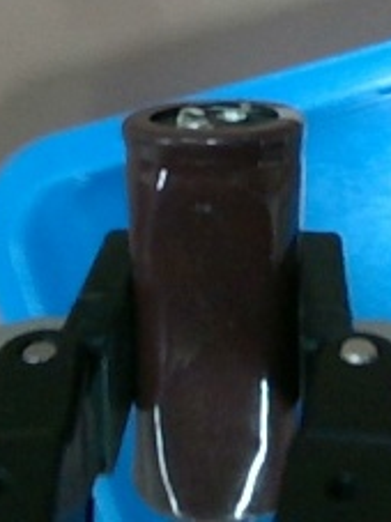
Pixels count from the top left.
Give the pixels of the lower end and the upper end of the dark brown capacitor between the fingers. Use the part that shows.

column 219, row 520 and column 204, row 102

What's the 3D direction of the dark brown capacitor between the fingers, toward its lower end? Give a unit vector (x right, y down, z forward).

(0.05, 0.95, 0.31)

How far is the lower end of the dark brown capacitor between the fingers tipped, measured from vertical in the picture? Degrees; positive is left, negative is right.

-2

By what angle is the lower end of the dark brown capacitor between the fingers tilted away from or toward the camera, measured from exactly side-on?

21° away from the camera

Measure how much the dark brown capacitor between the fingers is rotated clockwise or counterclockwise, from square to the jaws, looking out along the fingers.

1° counterclockwise

